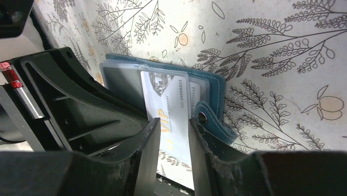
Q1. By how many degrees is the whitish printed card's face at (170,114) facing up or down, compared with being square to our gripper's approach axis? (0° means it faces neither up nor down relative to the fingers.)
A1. 20° up

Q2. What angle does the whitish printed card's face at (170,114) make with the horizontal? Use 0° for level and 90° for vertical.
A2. 9°

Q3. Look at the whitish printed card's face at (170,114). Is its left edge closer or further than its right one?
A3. further

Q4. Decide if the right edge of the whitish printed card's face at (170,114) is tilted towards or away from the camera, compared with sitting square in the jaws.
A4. towards

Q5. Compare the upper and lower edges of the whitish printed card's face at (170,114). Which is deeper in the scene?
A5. lower

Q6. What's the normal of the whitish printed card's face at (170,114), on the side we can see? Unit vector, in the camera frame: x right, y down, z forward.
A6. (-0.55, 0.41, -0.72)

